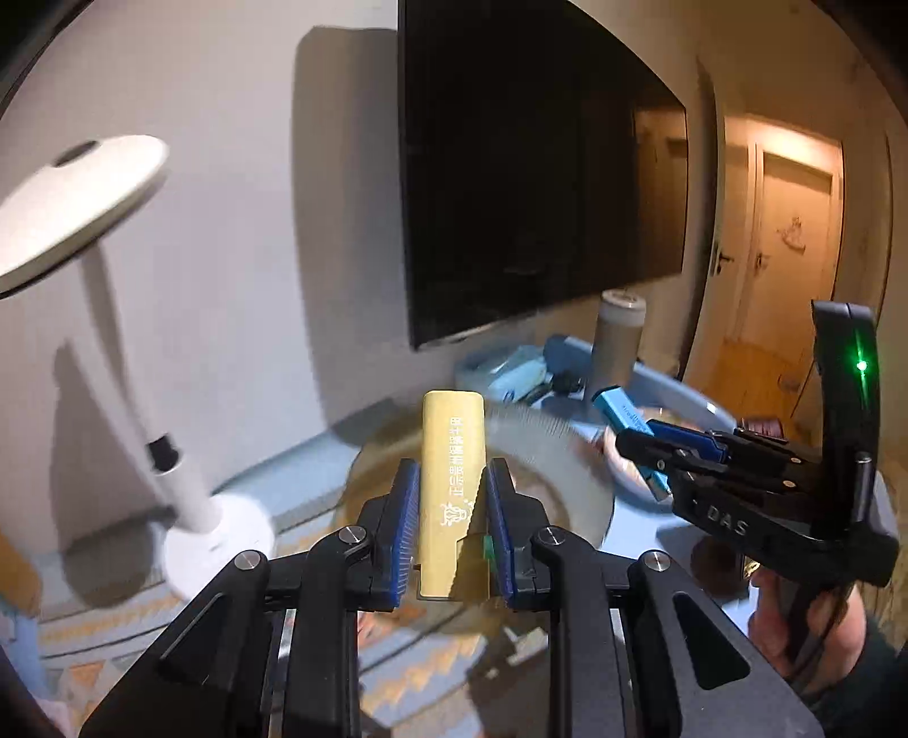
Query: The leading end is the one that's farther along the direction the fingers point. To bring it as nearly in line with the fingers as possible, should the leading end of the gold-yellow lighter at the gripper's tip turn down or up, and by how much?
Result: turn it down by 42 degrees
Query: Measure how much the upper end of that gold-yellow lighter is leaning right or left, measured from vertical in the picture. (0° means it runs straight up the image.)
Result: right by 1 degree
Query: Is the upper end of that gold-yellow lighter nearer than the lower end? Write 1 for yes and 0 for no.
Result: 0
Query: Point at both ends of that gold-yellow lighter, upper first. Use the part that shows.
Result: 454,390 and 450,601
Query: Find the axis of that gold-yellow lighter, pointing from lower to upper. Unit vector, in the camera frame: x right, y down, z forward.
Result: [0.01, -0.82, 0.57]
